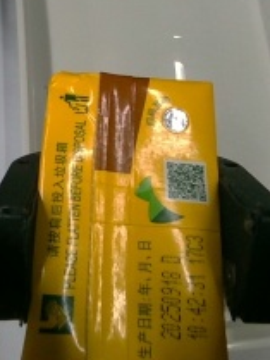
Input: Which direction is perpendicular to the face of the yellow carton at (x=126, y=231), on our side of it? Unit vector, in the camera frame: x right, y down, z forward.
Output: [0.12, -0.25, -0.96]
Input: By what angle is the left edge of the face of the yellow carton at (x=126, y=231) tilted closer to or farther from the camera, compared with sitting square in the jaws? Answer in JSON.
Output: {"direction": "farther", "degrees": 1}
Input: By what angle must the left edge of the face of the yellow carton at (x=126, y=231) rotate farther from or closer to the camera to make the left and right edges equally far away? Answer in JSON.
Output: {"turn": "farther", "degrees": 6}
